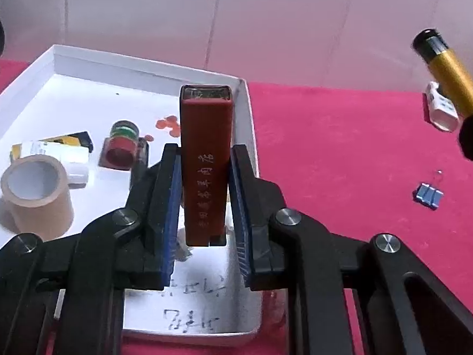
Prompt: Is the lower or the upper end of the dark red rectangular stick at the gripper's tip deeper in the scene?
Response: Lower.

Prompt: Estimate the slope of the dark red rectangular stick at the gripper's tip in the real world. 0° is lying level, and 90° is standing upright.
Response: 79 degrees.

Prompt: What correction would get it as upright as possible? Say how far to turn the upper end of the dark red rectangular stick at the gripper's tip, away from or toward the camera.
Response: Turn it 5 degrees toward the camera.

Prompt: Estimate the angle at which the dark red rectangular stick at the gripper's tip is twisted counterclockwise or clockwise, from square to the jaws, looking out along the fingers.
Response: 0 degrees.

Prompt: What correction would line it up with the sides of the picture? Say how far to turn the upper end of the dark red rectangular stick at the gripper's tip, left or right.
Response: Turn it 1 degree left.

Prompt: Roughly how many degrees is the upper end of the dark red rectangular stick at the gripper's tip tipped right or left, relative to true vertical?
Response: 10 degrees left.

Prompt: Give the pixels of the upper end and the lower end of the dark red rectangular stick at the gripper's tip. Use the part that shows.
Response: (207, 85) and (204, 247)

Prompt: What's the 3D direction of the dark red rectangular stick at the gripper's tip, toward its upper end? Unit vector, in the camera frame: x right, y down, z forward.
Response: [0.06, -0.76, -0.64]

